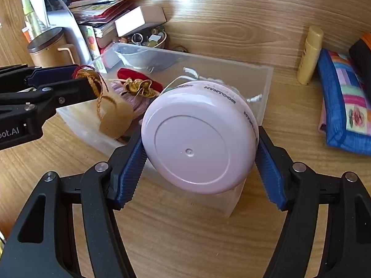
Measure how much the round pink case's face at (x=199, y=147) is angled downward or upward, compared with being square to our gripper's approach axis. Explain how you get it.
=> Normal (right, down, forward): [-0.41, 0.41, -0.81]
Fingers: [0.06, -0.53, 0.85]
Result: Up by 5 degrees.
